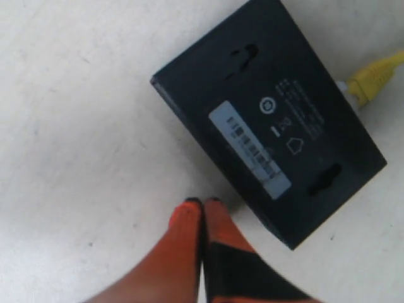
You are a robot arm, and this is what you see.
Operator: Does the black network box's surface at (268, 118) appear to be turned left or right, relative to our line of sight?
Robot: right
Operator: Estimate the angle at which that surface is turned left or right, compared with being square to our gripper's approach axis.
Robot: 12° right
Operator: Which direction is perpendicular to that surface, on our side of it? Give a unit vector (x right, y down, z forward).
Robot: x=0.21, y=0.10, z=-0.97
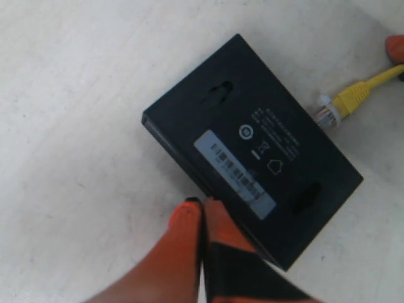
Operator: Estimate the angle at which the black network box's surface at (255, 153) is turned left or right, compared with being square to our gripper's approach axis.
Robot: 16° right
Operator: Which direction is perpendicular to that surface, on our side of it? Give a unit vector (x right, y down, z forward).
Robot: x=0.24, y=-0.12, z=-0.96
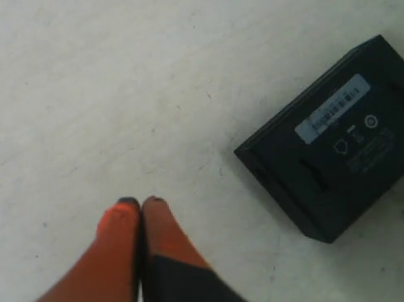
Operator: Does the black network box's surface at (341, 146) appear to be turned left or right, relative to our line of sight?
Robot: right
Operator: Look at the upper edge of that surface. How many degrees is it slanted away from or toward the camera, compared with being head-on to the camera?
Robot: 5° away
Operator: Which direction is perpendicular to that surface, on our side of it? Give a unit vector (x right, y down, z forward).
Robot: x=0.21, y=-0.06, z=-0.97
